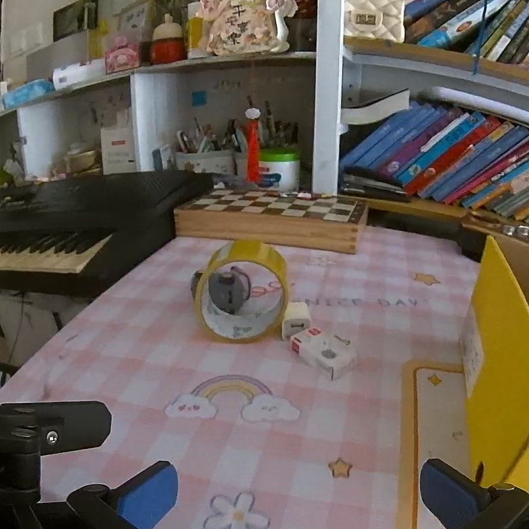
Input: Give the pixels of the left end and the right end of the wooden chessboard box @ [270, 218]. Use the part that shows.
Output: [174, 211] and [365, 231]
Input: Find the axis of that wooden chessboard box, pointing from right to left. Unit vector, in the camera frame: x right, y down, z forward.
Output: (-0.94, -0.14, 0.32)
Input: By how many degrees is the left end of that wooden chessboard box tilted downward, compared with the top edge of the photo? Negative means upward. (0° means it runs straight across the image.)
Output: -6
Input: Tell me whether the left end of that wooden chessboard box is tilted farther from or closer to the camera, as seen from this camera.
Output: farther
